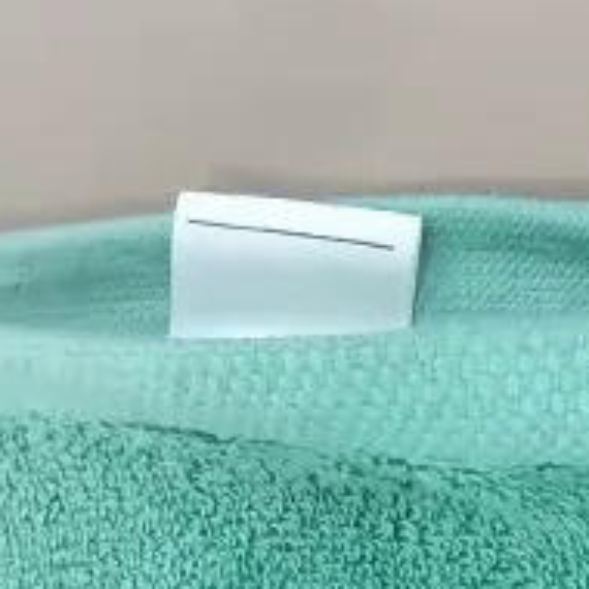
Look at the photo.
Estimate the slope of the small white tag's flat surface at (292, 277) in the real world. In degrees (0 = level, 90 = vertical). 8°.
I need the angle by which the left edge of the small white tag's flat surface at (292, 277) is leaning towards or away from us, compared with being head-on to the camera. 25° away.
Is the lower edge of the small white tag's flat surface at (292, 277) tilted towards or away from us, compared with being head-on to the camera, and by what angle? 5° towards.
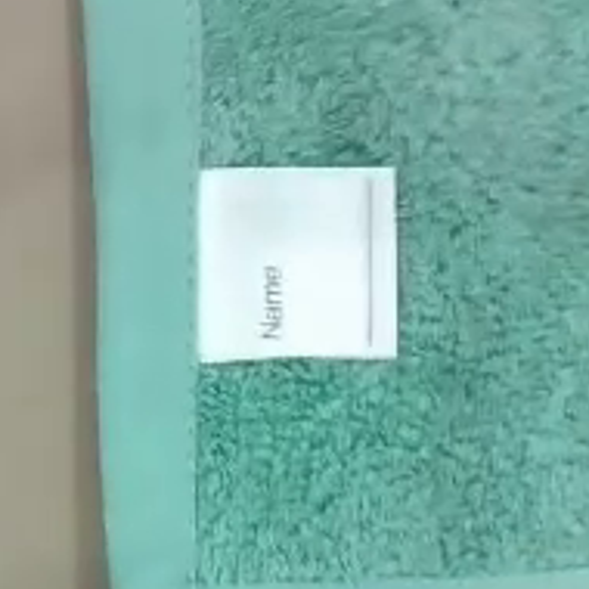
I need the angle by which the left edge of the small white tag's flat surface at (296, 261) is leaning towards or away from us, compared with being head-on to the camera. 14° towards.
